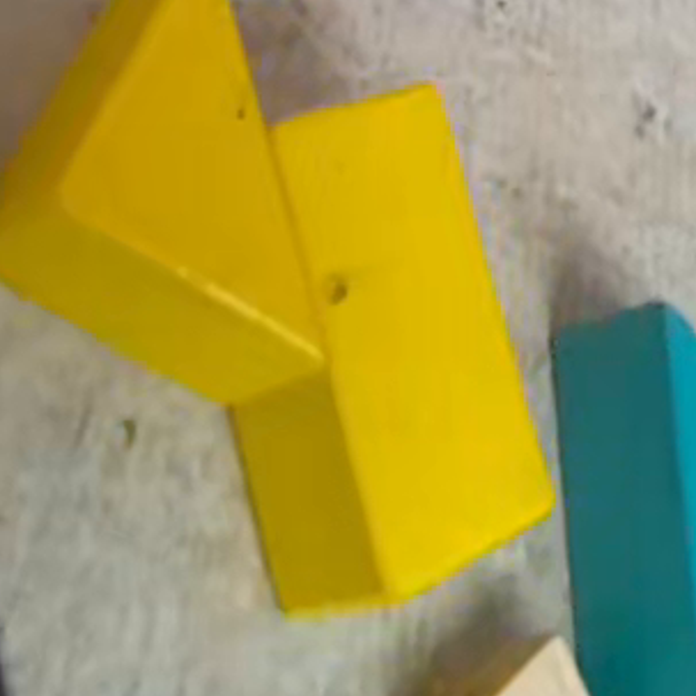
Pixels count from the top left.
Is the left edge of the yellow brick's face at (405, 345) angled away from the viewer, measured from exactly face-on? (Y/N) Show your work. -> Normal (right, down, forward): [0.51, -0.14, -0.85]
Result: N
